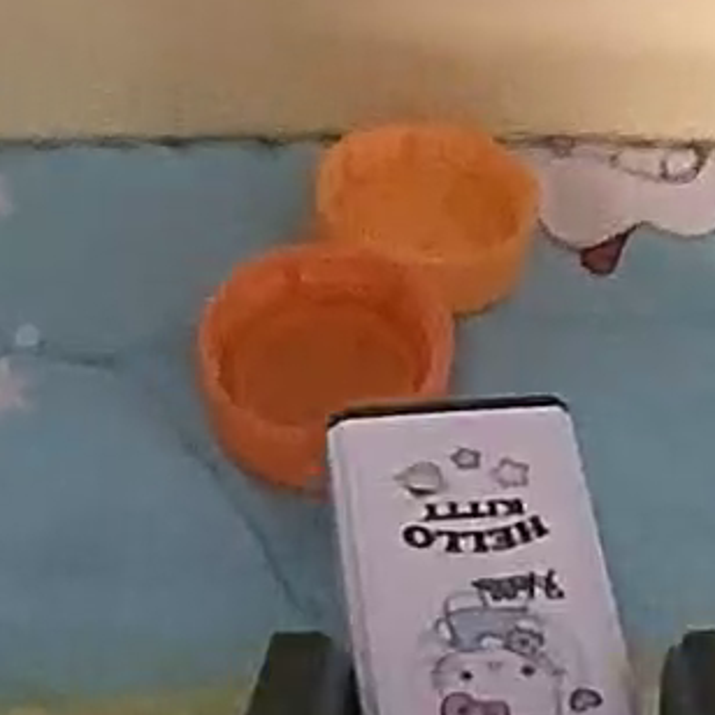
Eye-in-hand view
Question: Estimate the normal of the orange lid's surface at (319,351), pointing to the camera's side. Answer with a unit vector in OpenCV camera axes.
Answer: x=0.05, y=-0.49, z=-0.87

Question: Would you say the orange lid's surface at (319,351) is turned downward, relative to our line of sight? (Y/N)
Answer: N

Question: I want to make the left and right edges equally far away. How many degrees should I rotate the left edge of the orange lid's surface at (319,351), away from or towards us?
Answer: Turn it 2 degrees away from us.

